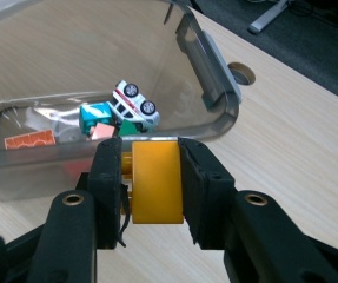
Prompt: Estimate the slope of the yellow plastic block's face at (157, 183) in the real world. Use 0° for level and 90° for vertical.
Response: 18°

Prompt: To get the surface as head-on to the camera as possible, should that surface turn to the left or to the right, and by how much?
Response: turn it 5° left

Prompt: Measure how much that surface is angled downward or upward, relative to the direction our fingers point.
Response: 33° up

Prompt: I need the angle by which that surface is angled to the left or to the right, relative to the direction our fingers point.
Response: 2° left

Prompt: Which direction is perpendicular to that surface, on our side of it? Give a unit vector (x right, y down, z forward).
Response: (0.12, -0.26, -0.96)

